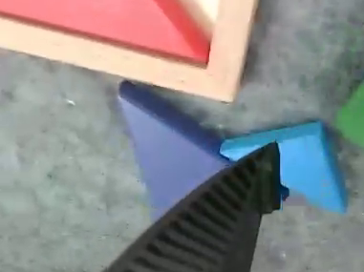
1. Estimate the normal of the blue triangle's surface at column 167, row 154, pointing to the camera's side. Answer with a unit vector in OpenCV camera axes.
(-0.29, 0.58, -0.76)
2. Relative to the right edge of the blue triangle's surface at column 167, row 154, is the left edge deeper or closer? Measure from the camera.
Deeper.
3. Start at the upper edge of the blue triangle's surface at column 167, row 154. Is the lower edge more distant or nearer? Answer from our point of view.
More distant.
